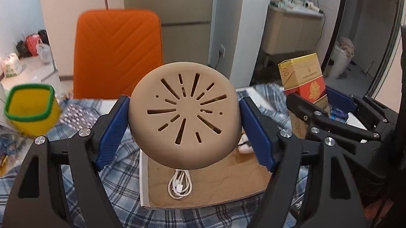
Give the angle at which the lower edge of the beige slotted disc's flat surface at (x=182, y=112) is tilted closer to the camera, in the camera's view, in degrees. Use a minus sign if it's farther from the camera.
22
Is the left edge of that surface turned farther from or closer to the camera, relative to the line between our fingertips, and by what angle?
3 deg closer
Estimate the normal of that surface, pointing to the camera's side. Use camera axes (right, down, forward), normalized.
[0.16, -0.38, -0.91]
